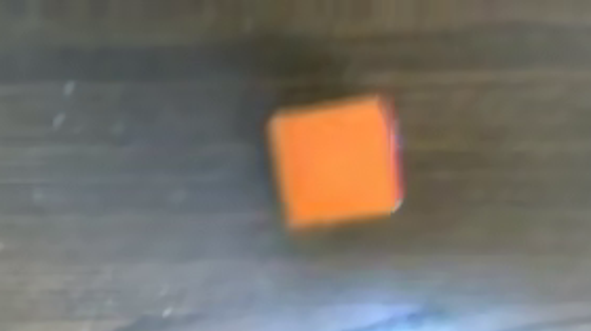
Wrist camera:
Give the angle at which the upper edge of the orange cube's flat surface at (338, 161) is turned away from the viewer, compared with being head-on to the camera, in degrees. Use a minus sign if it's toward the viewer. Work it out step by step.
Normal (right, down, forward): [-0.14, 0.08, -0.99]
Result: -4
